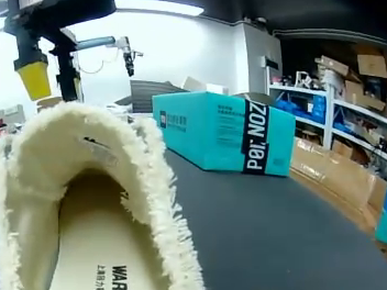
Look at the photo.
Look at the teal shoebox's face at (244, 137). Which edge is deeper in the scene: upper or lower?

lower

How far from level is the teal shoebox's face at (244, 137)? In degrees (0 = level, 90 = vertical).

90 degrees

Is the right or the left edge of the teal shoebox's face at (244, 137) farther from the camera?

right

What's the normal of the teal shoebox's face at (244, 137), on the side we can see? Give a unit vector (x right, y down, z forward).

[0.41, 0.18, -0.89]

